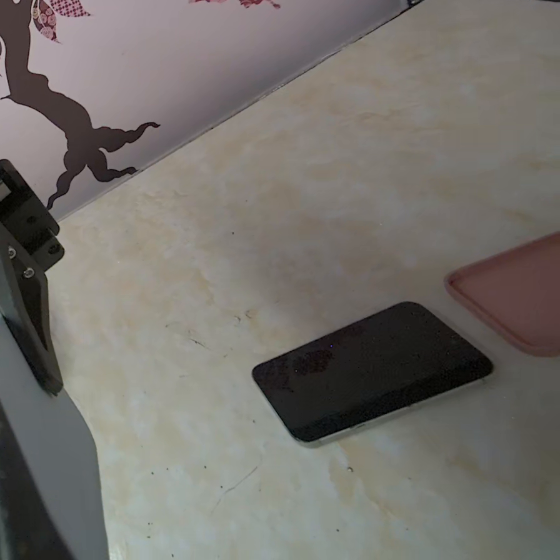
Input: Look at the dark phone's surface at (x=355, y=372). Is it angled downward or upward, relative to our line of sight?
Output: Upward
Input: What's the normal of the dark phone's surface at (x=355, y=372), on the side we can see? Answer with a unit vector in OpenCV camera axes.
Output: x=-0.20, y=-0.58, z=-0.79
